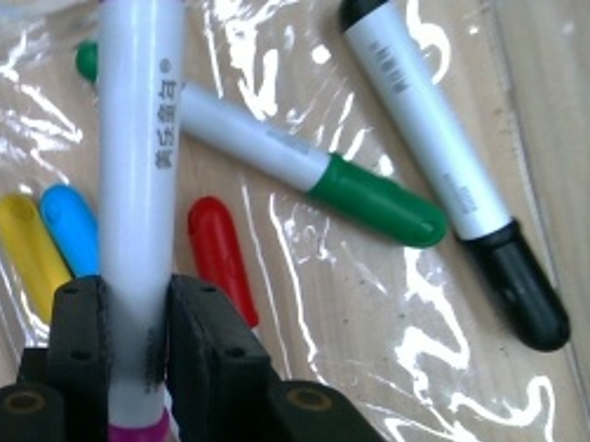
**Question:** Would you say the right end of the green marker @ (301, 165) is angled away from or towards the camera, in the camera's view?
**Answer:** Away.

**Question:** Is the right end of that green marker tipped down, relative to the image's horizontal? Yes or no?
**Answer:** Yes.

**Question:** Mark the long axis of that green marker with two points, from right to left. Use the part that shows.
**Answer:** (442, 236) and (175, 103)

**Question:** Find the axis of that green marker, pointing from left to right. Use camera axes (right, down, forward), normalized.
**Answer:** x=0.85, y=0.46, z=0.26

